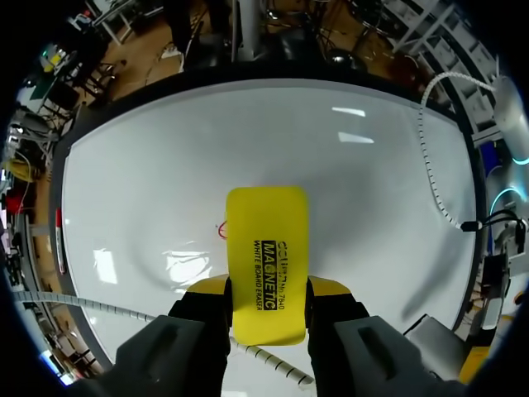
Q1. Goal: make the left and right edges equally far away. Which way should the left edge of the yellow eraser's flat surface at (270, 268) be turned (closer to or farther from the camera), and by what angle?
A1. 0 degrees.

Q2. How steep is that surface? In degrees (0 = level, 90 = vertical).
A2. 3 degrees.

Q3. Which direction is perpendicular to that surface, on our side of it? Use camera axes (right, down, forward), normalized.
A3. x=-0.04, y=-0.10, z=-0.99

